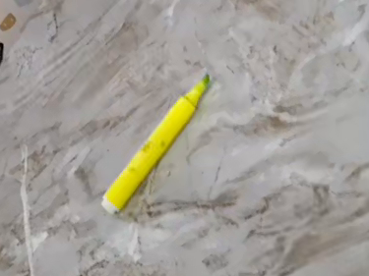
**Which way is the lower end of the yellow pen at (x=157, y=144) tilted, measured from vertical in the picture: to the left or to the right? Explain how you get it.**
Ends: lower (x=106, y=210); upper (x=208, y=77)
Result: left

